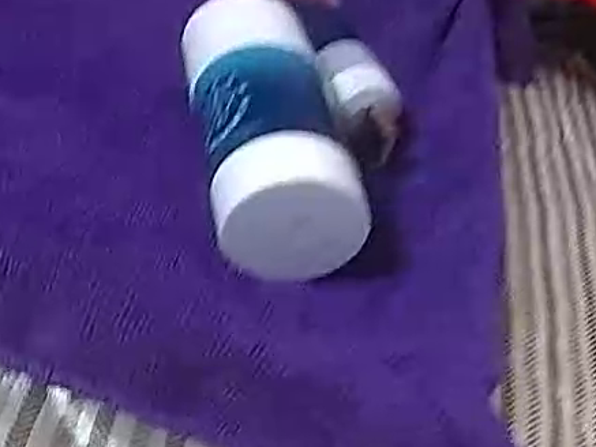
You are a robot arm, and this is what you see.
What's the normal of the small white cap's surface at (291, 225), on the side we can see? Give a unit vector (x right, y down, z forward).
[0.16, 0.69, -0.70]
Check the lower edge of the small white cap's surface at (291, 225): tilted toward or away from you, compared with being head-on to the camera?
Away.
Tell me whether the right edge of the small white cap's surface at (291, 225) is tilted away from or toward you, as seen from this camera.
Away.
